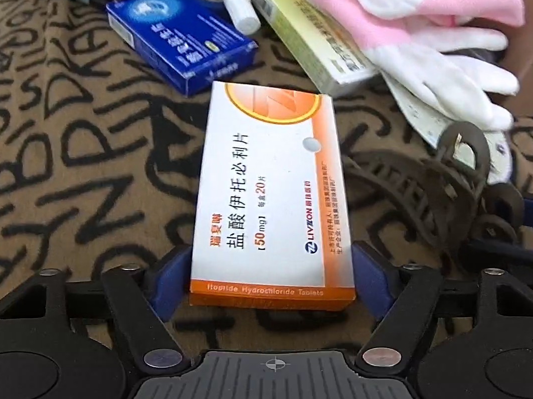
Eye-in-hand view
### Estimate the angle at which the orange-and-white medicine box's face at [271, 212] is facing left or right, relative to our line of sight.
8° right

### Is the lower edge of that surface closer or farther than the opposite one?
Closer

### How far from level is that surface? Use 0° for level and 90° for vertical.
1°

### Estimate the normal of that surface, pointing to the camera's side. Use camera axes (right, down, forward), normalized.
[0.12, -0.48, -0.87]

